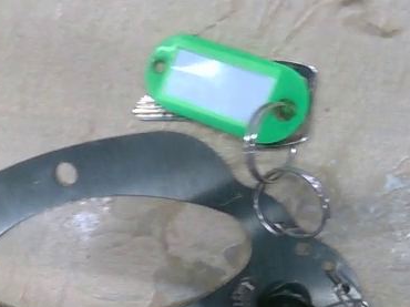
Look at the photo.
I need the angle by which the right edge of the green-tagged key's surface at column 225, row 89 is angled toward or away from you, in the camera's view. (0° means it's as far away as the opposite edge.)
7° toward

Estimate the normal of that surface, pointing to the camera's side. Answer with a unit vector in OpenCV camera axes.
x=-0.16, y=0.11, z=-0.98

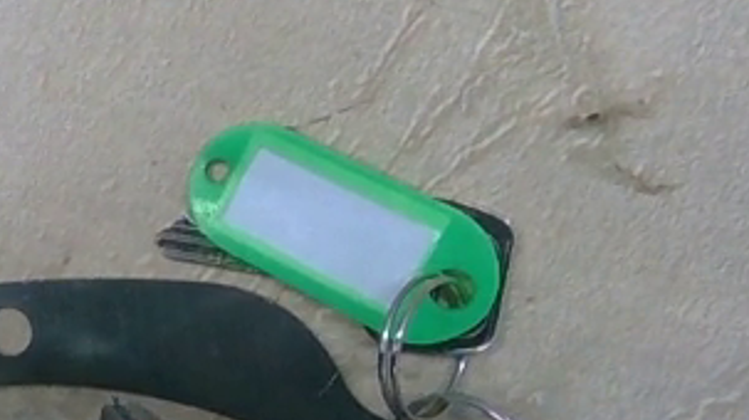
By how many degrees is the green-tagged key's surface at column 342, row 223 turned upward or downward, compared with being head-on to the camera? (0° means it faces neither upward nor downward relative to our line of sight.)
4° down

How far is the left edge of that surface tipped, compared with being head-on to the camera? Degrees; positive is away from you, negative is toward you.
2

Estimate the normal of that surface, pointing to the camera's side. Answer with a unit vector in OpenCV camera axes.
x=0.00, y=0.06, z=-1.00

